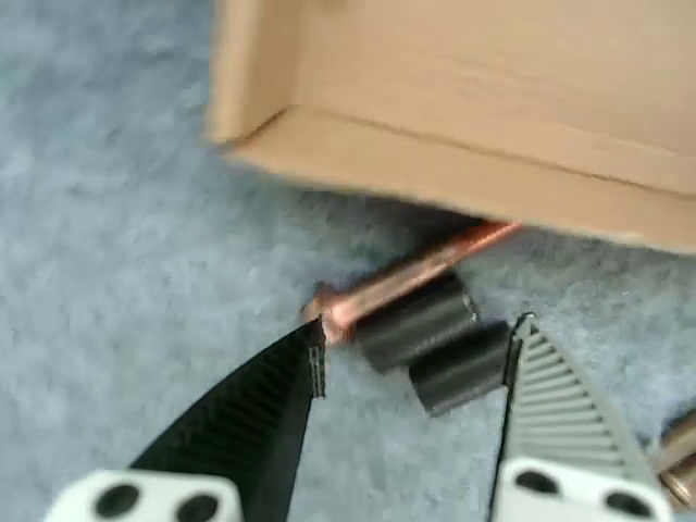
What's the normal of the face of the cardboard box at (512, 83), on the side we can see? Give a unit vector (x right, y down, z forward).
[-0.03, 0.41, -0.91]
